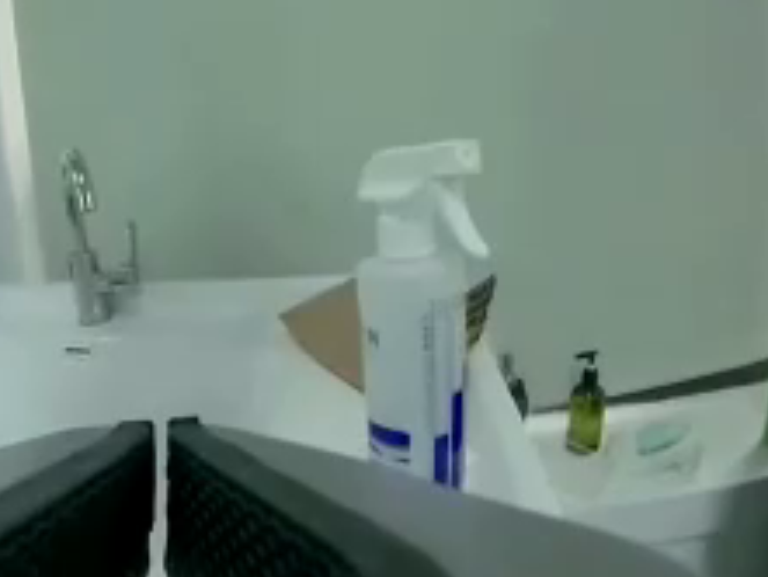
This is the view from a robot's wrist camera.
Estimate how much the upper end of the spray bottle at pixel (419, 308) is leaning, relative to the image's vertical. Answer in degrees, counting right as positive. 2
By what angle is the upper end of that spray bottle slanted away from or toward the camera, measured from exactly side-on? 21 degrees toward
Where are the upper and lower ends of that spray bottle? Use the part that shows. (418, 142) and (407, 481)
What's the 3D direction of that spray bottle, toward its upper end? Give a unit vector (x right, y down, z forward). x=0.01, y=-0.96, z=-0.29
